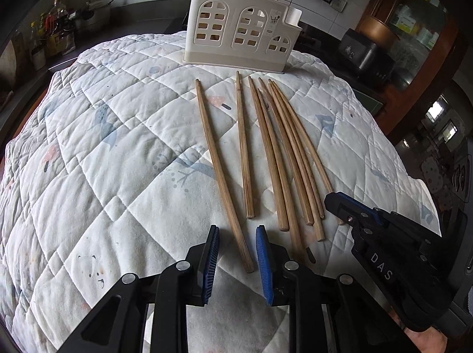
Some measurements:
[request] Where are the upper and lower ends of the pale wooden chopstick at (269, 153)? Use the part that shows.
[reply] (249, 76) and (284, 231)
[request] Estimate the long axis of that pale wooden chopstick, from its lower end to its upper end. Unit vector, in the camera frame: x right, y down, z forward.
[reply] (-0.07, -0.84, 0.54)
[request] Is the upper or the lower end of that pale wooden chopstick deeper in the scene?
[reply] Upper
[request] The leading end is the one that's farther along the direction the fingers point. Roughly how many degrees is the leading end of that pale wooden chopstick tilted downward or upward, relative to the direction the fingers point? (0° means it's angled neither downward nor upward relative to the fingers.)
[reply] Up by 45°
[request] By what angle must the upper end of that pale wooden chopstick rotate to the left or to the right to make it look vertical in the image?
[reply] Turn it right by 13°
